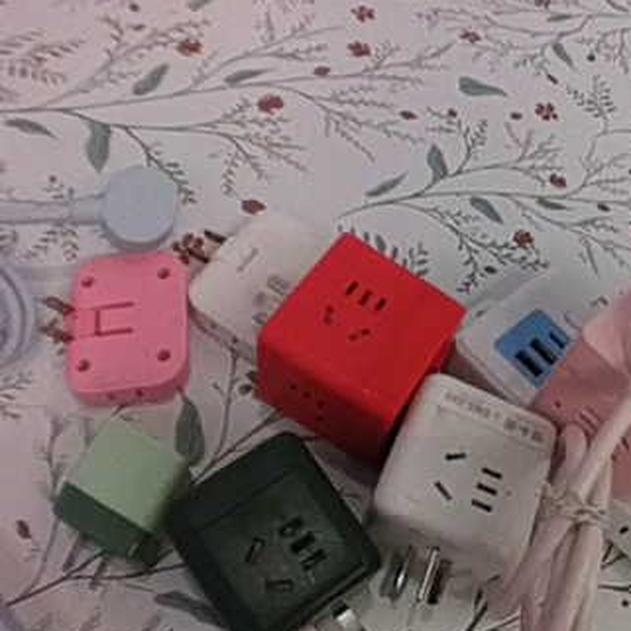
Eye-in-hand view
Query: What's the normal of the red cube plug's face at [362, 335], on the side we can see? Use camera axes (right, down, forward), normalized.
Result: (0.05, -0.49, -0.87)
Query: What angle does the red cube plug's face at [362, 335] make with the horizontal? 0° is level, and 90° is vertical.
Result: 1°
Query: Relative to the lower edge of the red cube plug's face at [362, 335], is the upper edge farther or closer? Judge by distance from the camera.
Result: farther
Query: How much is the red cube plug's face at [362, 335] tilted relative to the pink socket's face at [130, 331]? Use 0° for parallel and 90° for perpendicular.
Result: 0°
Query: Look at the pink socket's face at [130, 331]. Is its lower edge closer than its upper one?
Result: yep
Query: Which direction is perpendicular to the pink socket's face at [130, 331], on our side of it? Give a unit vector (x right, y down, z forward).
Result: (0.04, -0.48, -0.87)
